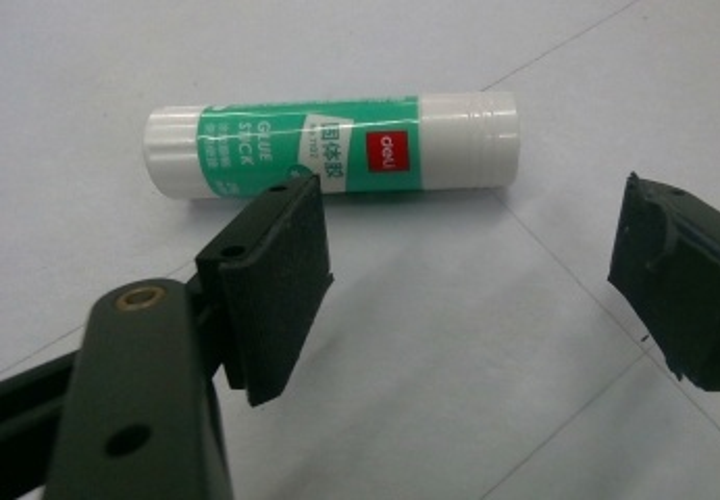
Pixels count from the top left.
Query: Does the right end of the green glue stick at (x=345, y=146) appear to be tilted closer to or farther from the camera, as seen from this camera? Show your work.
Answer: Ends: right (x=519, y=146); left (x=143, y=147)
Axis, left to right (right, down, forward): [0.99, -0.01, -0.16]
Result: Closer.
